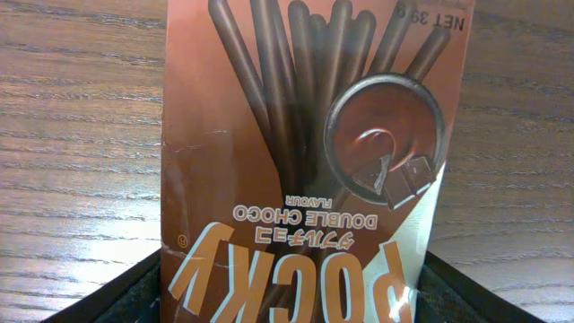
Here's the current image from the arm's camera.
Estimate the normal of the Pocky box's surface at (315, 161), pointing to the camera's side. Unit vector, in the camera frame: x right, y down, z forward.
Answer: x=0.07, y=0.07, z=-0.99
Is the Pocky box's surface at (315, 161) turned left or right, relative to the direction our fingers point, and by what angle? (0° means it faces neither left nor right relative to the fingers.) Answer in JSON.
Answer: {"direction": "right", "degrees": 4}
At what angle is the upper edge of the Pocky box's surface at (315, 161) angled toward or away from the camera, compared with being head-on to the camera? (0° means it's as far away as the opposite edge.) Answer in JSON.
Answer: {"direction": "toward", "degrees": 4}
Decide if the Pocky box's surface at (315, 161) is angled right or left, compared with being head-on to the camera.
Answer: Right.
